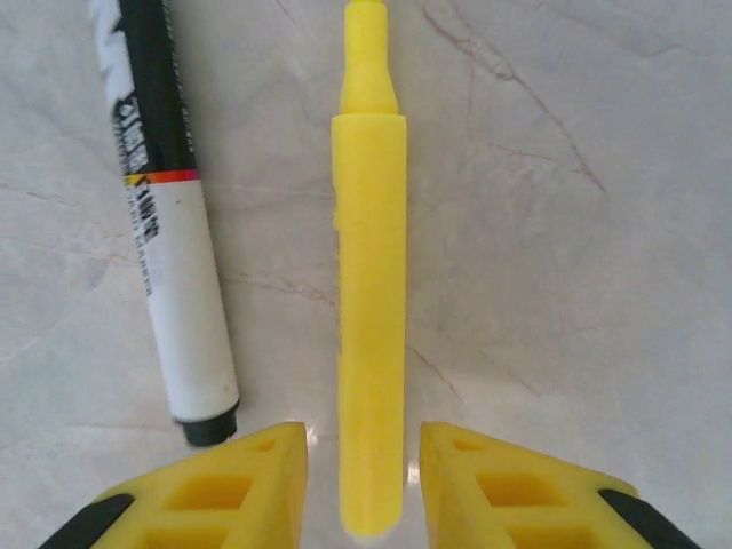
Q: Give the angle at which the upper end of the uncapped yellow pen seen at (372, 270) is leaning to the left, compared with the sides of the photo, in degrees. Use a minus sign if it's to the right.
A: 1
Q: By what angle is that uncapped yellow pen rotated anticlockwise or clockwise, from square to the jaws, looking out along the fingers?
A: Anticlockwise by 1°
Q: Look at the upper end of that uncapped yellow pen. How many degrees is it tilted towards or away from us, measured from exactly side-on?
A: Towards by 16°
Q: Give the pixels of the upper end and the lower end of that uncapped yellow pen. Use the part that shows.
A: (368, 0) and (376, 537)
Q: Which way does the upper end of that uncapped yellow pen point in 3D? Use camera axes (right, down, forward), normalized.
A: x=-0.02, y=-0.98, z=-0.22
